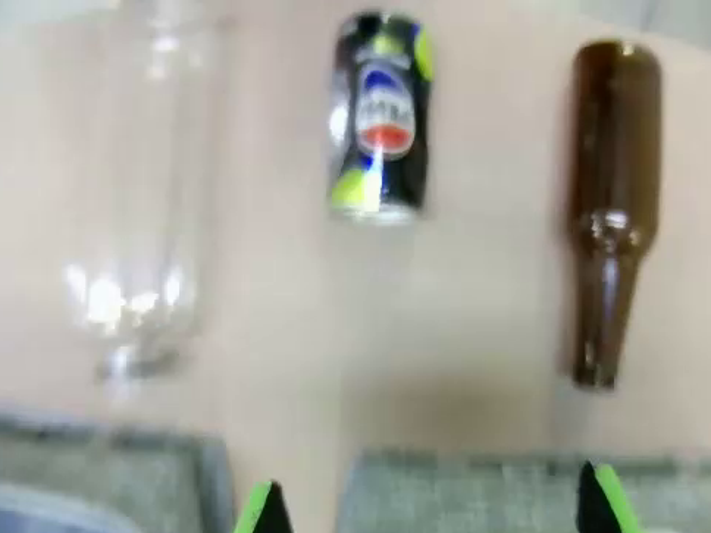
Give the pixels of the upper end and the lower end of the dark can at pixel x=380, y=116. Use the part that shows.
x=387, y=12 and x=375, y=220
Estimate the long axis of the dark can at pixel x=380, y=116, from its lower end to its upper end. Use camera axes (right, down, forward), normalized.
[0.04, -1.00, 0.06]
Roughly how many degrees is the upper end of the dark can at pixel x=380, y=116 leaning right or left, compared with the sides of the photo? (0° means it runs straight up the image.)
right by 3 degrees
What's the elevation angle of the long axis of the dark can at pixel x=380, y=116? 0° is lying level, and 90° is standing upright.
1 degree
